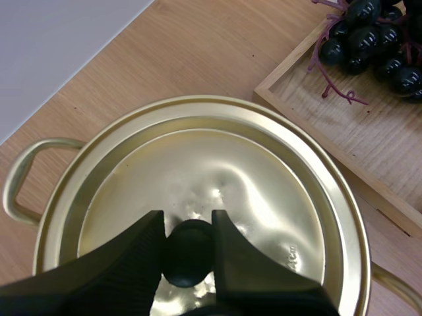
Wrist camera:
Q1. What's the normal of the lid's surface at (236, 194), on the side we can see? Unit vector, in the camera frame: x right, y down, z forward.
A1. [-0.14, -0.18, -0.97]

